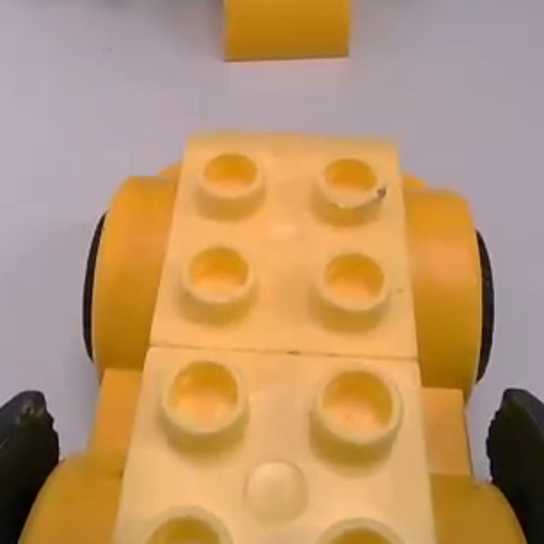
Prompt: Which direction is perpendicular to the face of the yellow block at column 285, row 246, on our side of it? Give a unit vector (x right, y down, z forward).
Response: (0.01, -0.55, -0.84)

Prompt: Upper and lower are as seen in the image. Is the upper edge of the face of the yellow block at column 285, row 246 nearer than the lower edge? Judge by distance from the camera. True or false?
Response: false

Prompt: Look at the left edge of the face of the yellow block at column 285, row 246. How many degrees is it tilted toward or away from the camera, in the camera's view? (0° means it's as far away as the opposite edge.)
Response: toward by 2°

